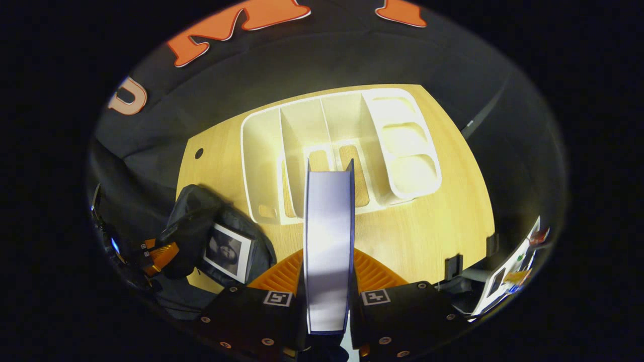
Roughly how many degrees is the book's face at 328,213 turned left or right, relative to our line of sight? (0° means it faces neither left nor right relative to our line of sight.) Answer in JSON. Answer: {"direction": "right", "degrees": 4}
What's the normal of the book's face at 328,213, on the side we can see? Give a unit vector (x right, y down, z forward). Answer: x=0.03, y=-0.22, z=-0.97
